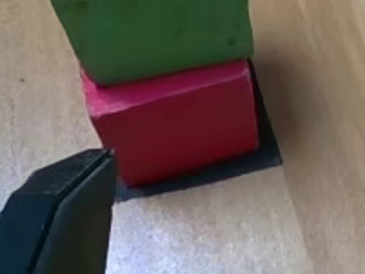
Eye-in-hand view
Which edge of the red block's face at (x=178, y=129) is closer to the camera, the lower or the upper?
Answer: upper
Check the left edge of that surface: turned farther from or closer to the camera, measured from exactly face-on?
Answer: closer
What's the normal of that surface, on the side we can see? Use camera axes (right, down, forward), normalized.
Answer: (0.23, 0.81, -0.54)
